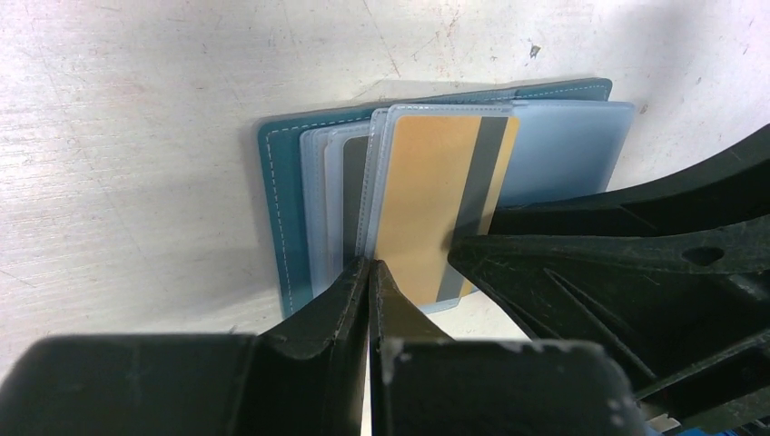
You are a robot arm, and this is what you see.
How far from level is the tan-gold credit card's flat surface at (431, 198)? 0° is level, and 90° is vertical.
5 deg
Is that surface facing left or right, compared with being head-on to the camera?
right
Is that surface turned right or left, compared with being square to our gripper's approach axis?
right
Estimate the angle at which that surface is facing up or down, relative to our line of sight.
31 deg down
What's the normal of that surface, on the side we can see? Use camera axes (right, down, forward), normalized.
[0.37, 0.49, -0.79]
